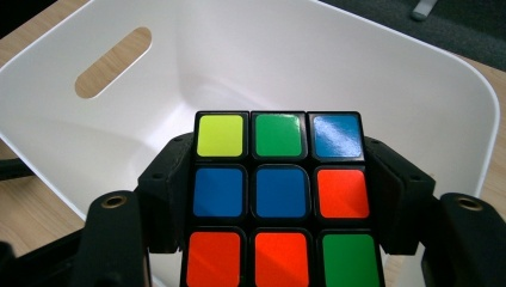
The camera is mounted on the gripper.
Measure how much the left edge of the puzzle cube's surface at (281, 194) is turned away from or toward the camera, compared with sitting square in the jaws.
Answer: away by 1°
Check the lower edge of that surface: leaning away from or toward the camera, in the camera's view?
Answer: toward
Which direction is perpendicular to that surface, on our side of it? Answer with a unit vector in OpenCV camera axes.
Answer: (-0.01, -0.39, -0.92)
